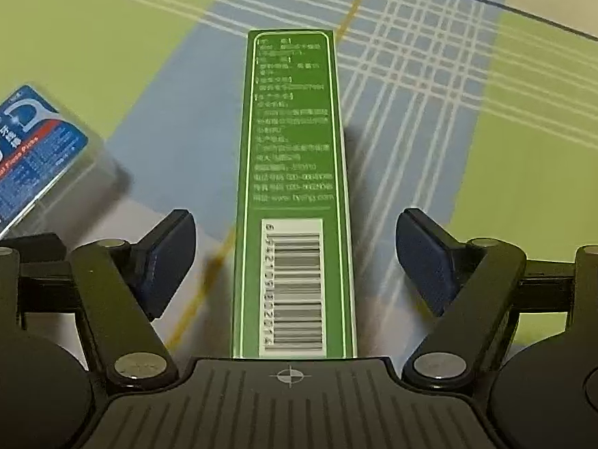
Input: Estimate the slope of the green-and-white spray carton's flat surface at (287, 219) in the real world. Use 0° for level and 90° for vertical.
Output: 2 degrees.
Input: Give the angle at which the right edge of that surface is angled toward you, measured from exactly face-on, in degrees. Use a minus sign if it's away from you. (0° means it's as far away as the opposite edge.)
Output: 1
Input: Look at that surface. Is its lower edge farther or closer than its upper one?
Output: Closer.
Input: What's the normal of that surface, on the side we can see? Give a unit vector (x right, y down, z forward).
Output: x=0.00, y=-0.39, z=-0.92
